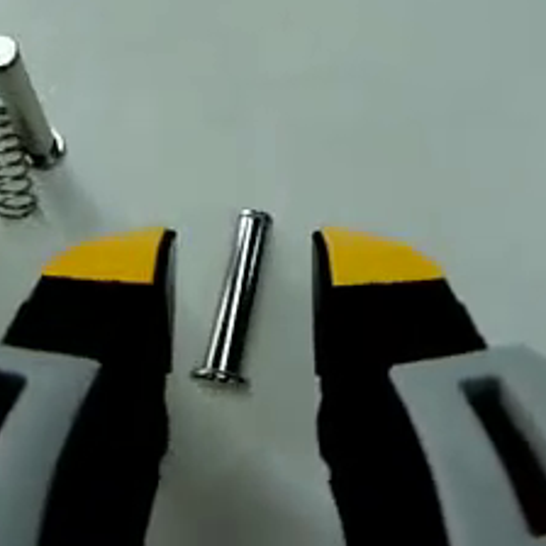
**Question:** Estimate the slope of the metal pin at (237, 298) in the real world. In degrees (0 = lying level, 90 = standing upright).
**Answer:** 6 degrees.

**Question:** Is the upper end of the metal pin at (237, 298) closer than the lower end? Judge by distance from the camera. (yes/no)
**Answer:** No.

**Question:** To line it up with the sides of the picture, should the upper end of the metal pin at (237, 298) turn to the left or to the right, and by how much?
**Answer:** Turn it 12 degrees left.

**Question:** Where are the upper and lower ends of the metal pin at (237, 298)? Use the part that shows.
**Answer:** (255, 211) and (218, 383)

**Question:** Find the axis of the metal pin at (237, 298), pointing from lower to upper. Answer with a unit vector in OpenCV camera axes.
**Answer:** (0.14, -0.91, 0.39)

